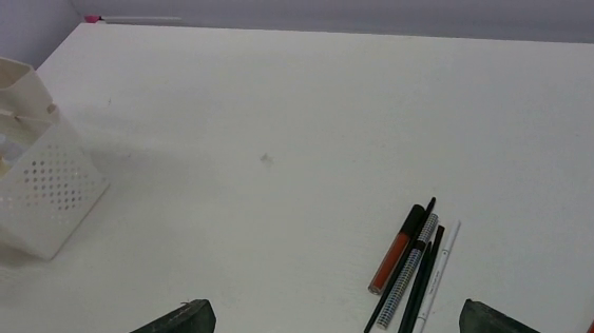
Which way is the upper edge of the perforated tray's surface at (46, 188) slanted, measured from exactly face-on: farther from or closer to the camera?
Closer.

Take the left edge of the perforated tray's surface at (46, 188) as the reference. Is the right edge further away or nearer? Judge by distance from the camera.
Further away.

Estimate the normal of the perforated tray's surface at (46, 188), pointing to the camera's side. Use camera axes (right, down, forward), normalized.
[0.90, 0.17, -0.41]

